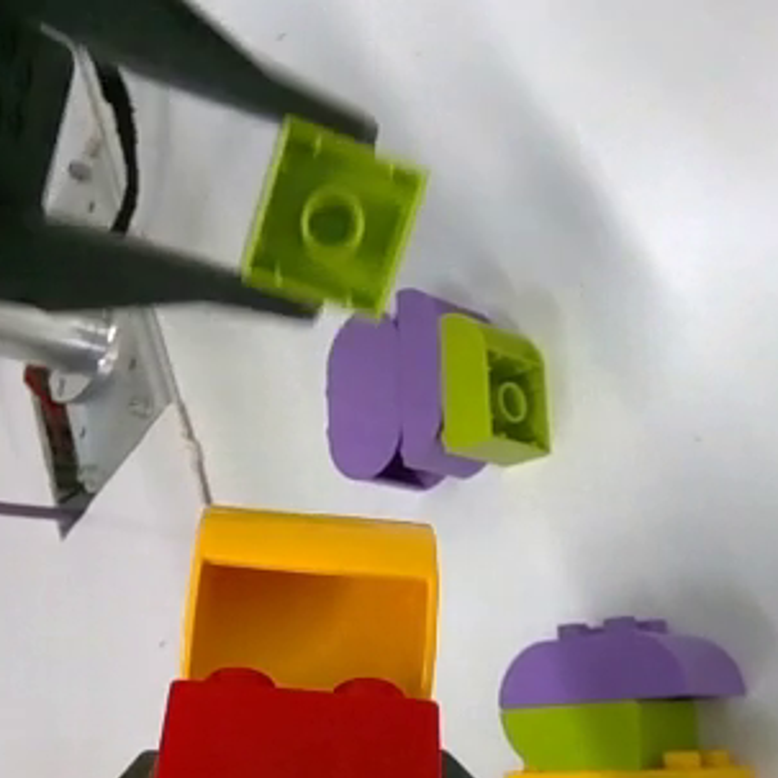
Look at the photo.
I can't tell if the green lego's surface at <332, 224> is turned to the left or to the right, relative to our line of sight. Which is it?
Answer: To the right.
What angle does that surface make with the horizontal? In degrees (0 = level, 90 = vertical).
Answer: 62°.
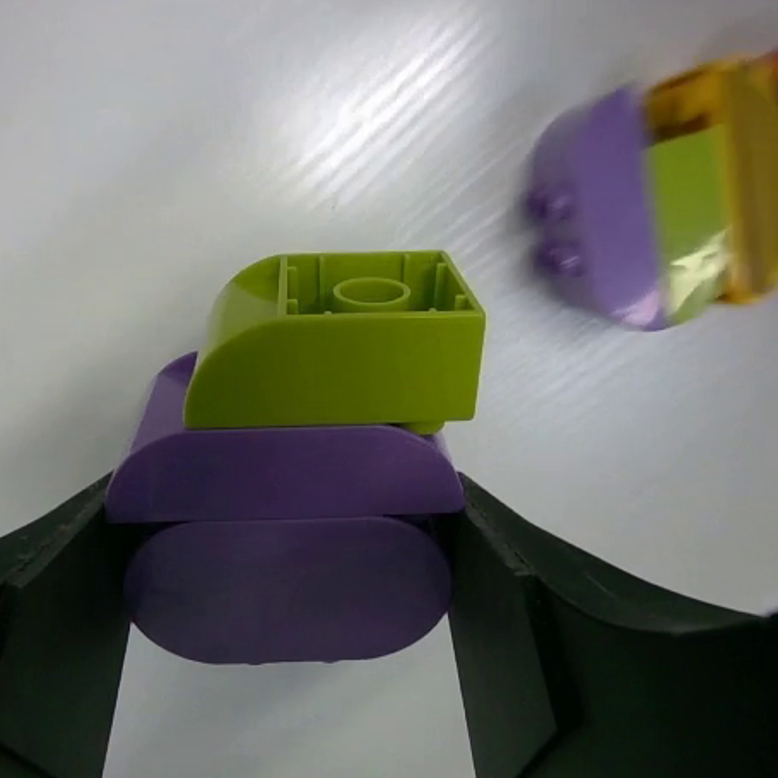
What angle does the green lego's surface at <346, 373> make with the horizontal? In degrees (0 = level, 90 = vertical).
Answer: 17°.
